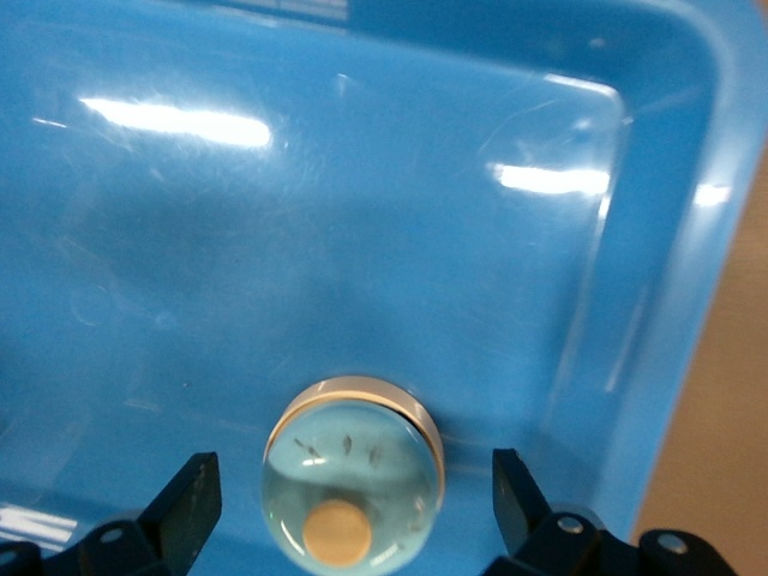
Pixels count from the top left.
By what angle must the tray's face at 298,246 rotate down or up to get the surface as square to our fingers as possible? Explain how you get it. Normal (right, down, forward): (-0.10, 0.17, -0.98)
Fingers: (0.00, -0.11, 0.99)
Result: turn it 3° up
